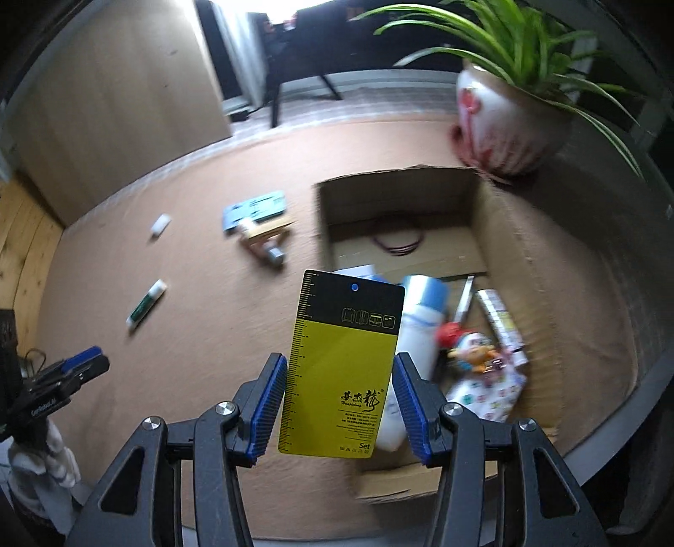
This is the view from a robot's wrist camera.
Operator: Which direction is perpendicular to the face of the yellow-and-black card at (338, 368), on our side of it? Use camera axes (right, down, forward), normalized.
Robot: (0.01, -0.12, -0.99)
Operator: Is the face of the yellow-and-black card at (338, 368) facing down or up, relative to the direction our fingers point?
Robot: up
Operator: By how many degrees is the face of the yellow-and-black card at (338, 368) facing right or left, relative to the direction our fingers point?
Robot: 1 deg right
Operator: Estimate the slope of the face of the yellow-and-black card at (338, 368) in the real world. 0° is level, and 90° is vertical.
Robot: 20 deg
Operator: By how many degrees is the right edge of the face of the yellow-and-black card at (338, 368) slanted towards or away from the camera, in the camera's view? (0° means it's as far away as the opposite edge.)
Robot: 1 deg away
